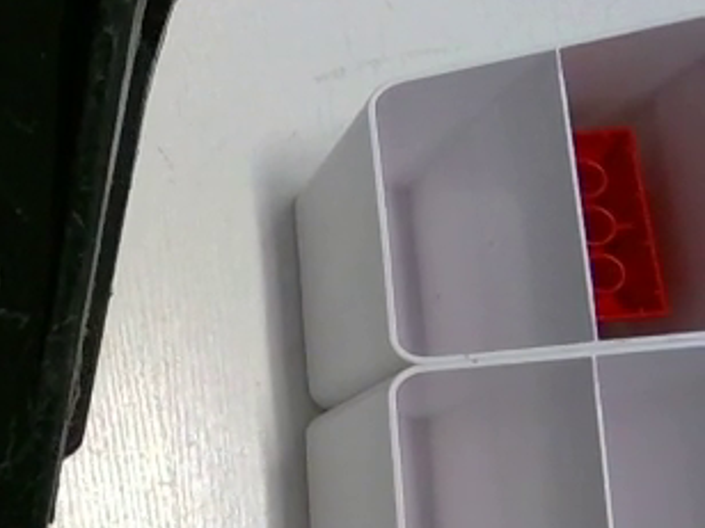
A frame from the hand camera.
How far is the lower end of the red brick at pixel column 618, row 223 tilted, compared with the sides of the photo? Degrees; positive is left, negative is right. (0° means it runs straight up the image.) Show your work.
Ends: lower column 633, row 322; upper column 602, row 123
Result: -9
